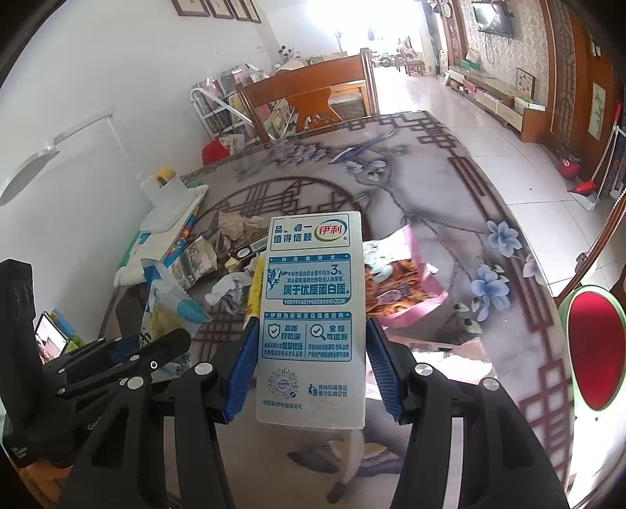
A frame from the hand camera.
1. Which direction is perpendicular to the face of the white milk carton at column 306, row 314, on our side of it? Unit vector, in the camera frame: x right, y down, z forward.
x=-0.18, y=-0.39, z=-0.90
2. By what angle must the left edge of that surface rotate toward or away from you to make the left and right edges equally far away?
Turn it 12 deg toward me
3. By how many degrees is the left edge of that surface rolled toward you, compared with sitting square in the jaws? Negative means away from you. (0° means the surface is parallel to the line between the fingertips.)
-10
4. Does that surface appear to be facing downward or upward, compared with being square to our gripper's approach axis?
Upward
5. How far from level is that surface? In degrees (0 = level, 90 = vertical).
17 deg
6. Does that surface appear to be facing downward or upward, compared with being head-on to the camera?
Upward
